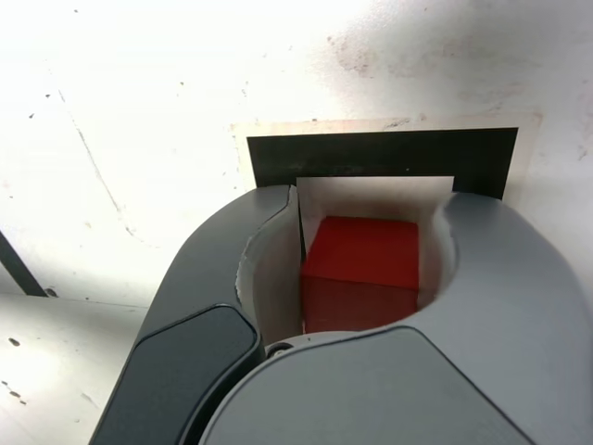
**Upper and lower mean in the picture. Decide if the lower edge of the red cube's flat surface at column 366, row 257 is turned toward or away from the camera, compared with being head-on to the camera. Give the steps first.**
Normal (right, down, forward): (-0.06, -0.82, -0.56)
Result: Toward the camera.

